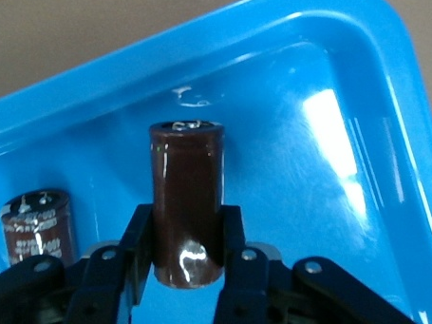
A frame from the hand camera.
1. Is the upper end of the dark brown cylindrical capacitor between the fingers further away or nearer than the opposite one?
Nearer.
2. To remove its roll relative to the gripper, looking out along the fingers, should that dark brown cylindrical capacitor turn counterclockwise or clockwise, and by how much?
Turn it counterclockwise by 2°.
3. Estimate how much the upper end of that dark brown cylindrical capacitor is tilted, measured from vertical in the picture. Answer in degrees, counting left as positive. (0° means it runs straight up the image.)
-1
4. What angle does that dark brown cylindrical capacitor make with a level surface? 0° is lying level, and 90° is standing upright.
7°.
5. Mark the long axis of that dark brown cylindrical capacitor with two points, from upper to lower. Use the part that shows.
x=188, y=121 and x=185, y=288
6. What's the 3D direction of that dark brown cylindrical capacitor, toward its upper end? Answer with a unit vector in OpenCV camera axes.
x=0.02, y=-0.97, z=-0.24
